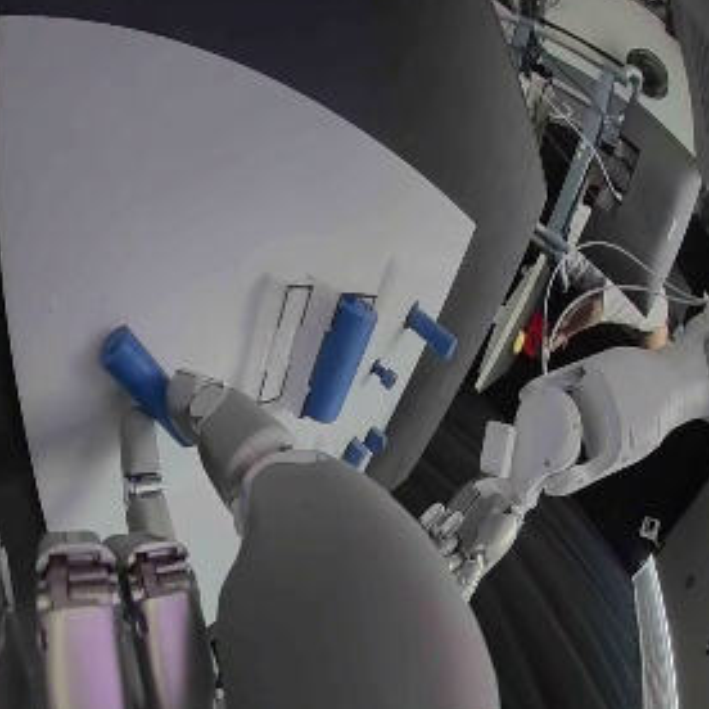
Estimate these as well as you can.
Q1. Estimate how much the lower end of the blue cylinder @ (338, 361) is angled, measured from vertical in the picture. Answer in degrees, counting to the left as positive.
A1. 21

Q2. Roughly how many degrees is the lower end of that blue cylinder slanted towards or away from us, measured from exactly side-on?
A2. Away by 23°.

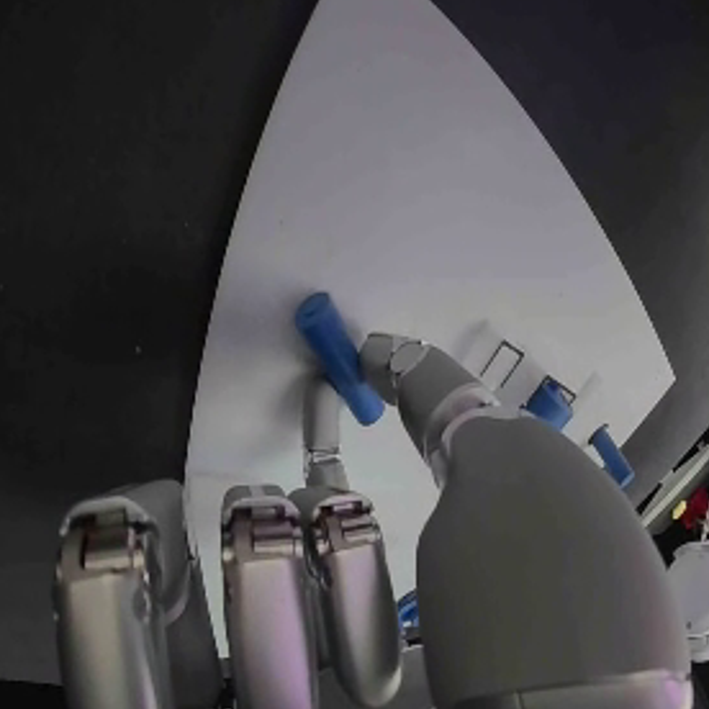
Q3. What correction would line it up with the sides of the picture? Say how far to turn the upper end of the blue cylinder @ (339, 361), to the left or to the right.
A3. Turn it right by 27°.

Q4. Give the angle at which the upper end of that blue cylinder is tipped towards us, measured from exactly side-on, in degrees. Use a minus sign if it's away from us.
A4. 36

